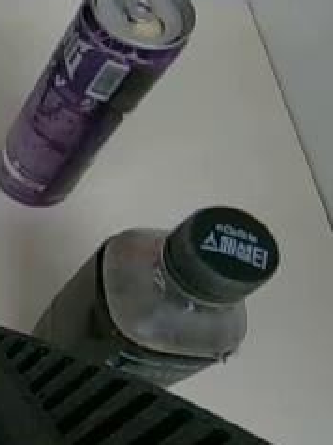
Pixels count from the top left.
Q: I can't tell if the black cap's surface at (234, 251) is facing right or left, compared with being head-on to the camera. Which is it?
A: Right.
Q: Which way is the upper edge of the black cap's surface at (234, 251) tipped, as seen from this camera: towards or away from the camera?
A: Away from the camera.
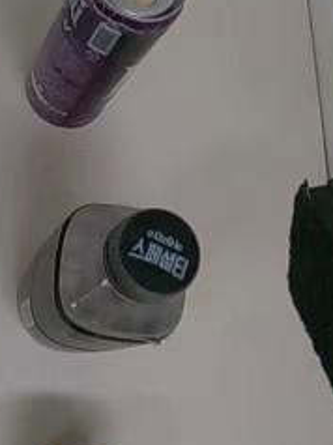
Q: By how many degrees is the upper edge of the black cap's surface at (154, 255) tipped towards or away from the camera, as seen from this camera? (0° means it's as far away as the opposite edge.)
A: 10 deg away from the camera.
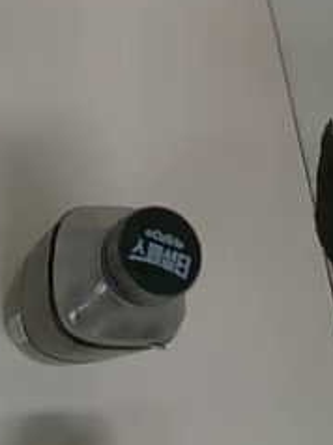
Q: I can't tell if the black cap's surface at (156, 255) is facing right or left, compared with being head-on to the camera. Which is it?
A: Right.
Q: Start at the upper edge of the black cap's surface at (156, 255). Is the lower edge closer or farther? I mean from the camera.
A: Closer.
